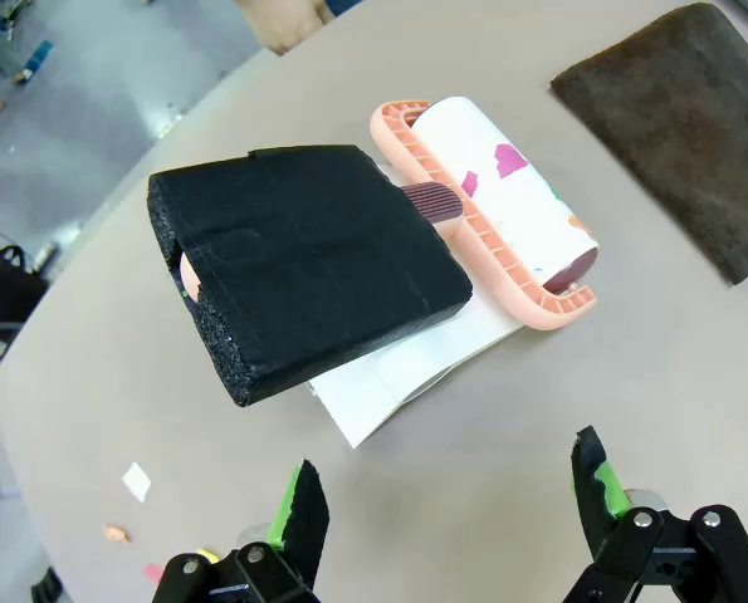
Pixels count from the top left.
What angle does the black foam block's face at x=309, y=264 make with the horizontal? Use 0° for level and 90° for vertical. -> 41 degrees
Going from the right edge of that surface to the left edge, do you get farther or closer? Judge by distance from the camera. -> closer
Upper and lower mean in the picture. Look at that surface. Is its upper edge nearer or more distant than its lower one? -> more distant
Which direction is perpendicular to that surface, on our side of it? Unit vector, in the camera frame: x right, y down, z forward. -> (0.35, -0.53, -0.77)
